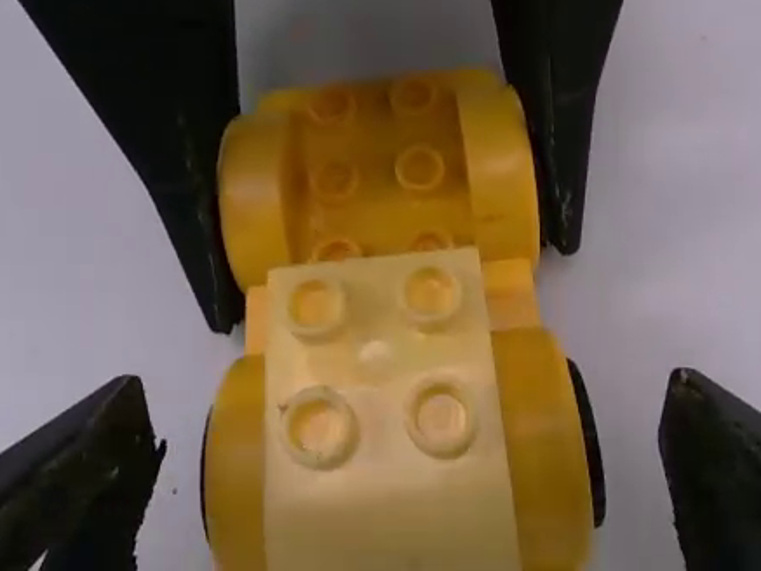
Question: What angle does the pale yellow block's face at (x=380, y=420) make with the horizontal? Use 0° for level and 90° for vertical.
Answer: 1 deg

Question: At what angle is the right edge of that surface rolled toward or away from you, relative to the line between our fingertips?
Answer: toward by 4 deg

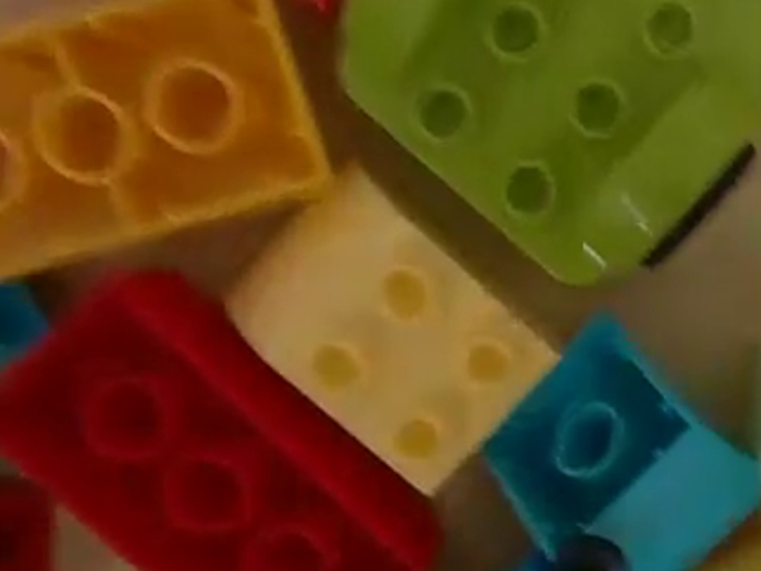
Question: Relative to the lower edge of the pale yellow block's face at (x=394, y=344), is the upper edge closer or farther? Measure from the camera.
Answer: closer

